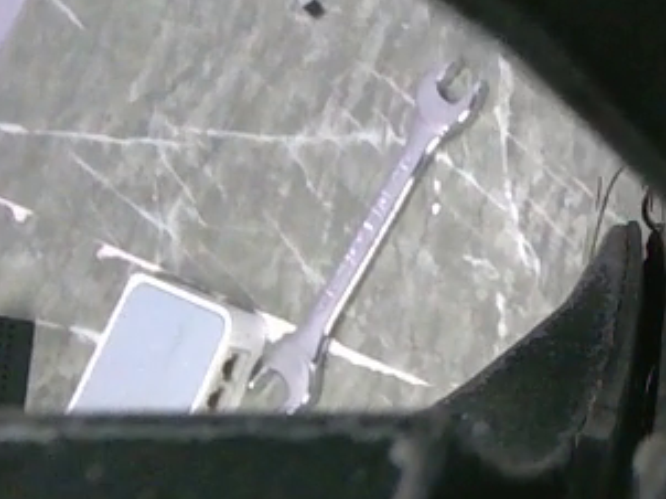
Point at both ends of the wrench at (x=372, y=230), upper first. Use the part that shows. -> (x=464, y=68) and (x=271, y=406)
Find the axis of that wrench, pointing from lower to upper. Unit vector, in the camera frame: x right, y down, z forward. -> x=0.47, y=-0.88, z=-0.11
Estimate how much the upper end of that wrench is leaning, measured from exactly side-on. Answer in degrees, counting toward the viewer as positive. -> 4
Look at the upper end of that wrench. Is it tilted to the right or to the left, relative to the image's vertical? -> to the right
